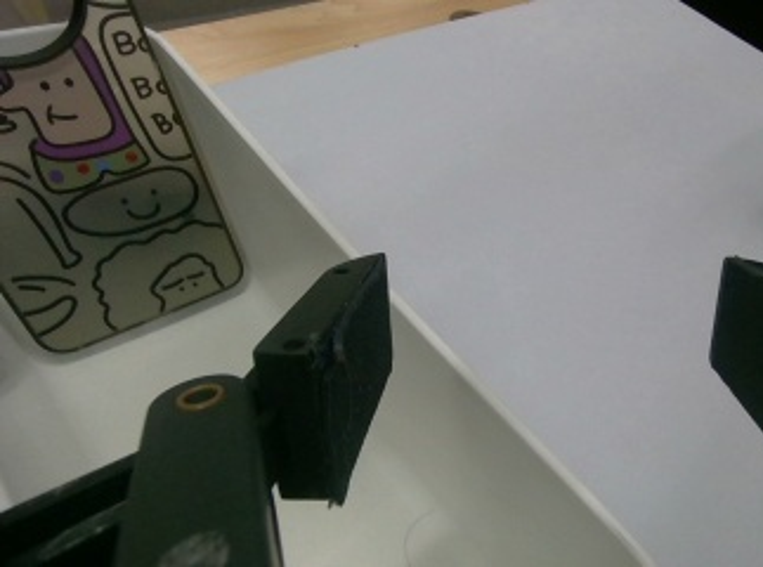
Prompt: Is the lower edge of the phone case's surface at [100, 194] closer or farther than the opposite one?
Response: farther

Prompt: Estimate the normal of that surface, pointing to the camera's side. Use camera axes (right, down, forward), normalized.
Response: (0.45, 0.29, -0.84)

